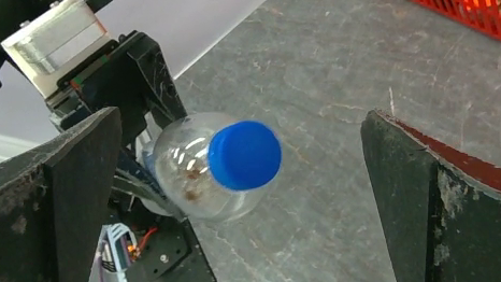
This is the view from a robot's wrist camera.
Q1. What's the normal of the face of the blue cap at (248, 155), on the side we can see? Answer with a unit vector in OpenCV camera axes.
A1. (0.32, -0.08, -0.94)

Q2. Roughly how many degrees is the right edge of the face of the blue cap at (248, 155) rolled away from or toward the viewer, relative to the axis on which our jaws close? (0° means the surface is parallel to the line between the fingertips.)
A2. 18° away

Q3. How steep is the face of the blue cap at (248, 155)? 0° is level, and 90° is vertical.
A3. 54°

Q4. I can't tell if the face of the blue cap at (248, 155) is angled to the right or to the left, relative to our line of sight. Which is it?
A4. Right

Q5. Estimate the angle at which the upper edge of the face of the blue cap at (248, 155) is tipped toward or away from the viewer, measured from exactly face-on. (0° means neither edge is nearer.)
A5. 3° away

